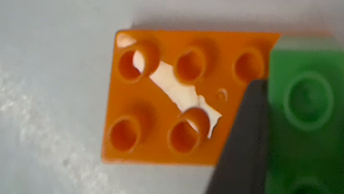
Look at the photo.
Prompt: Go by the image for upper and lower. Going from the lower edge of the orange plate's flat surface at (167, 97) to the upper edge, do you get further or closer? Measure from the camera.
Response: closer

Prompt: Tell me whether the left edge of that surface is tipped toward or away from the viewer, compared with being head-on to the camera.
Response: away

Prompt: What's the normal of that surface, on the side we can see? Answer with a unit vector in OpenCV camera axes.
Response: x=-0.29, y=0.15, z=-0.94

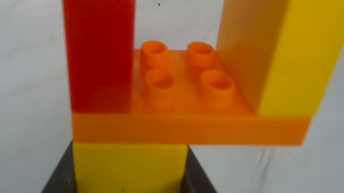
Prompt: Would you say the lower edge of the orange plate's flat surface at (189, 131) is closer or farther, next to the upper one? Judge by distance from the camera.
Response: farther

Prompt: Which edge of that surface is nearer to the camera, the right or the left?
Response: left

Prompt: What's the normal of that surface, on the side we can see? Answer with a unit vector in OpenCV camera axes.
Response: x=0.15, y=0.59, z=-0.80

